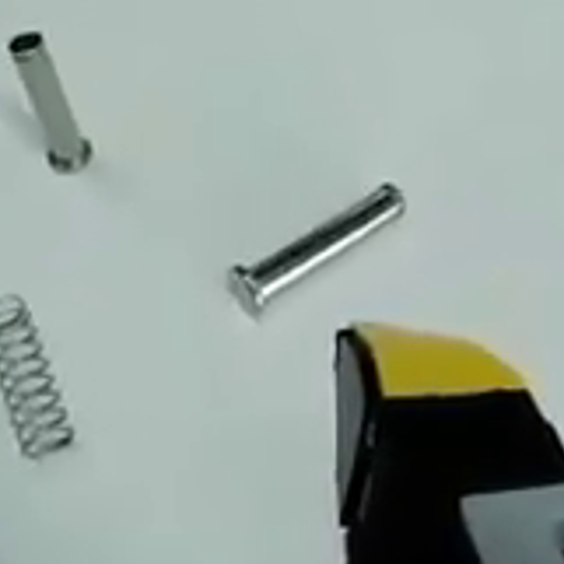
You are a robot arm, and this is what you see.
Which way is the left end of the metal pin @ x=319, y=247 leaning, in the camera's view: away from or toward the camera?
toward
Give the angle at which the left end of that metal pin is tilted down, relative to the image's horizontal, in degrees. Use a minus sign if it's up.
31
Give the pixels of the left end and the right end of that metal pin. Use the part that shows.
x=235, y=296 and x=401, y=194
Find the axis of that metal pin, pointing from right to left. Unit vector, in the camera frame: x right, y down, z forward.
x=-0.83, y=0.47, z=-0.31
